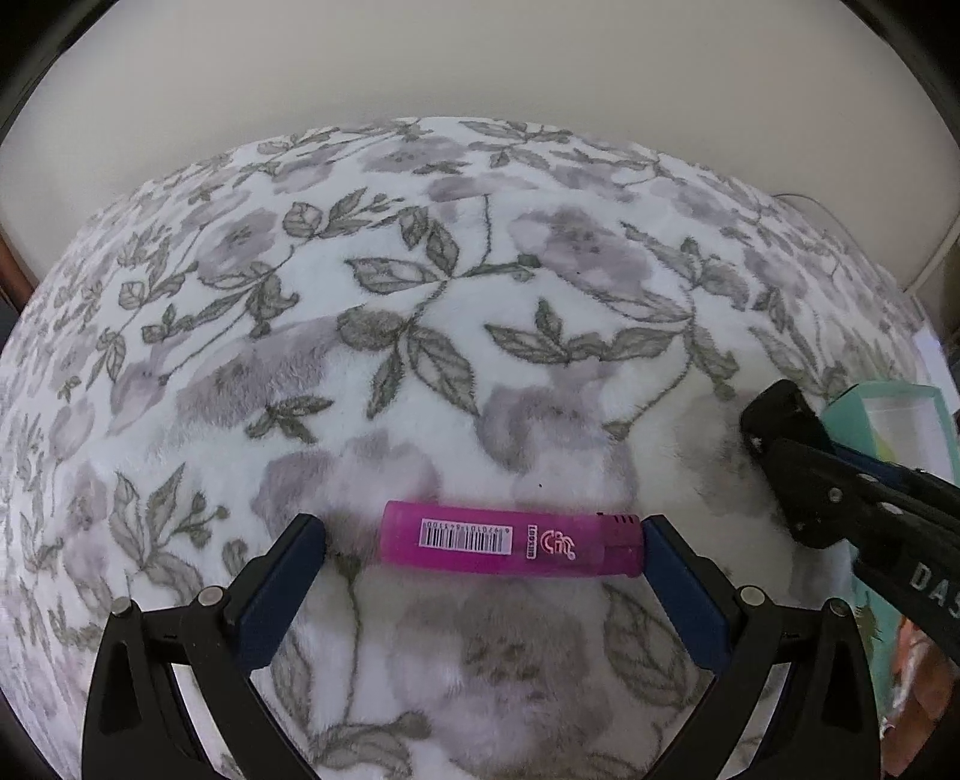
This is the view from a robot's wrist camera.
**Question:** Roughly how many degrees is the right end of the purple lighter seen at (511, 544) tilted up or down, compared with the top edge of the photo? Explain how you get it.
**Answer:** Ends: right (643, 542); left (380, 534)
Result: 2 deg down

